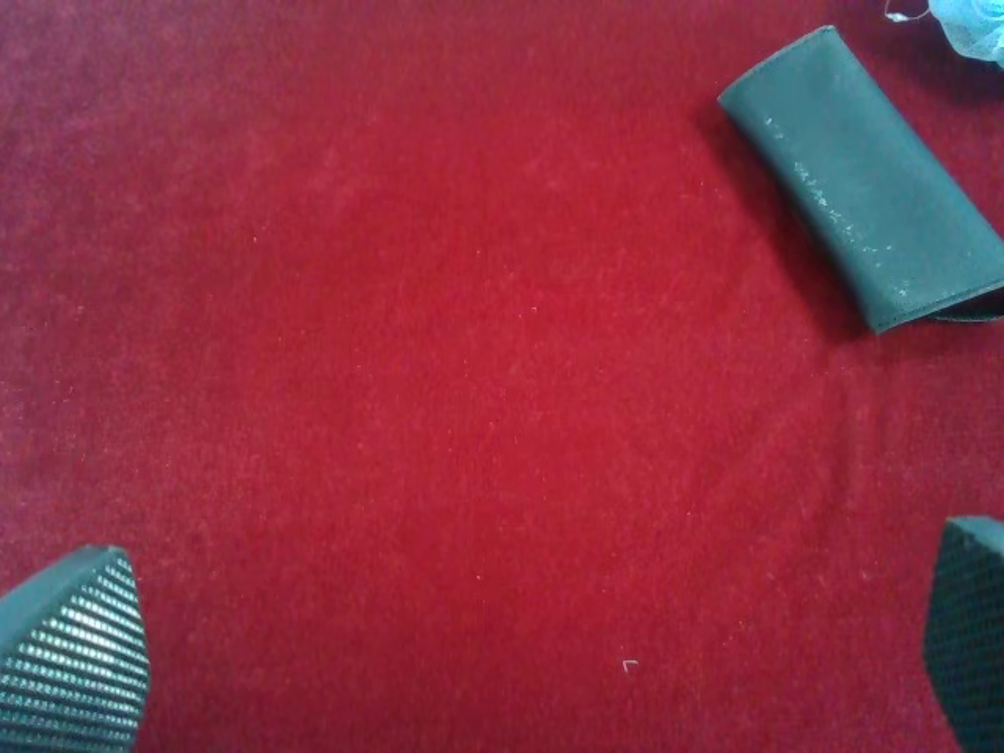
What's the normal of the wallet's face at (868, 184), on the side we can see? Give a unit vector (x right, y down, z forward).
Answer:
[-0.24, -0.47, -0.85]
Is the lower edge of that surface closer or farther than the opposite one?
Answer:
Closer
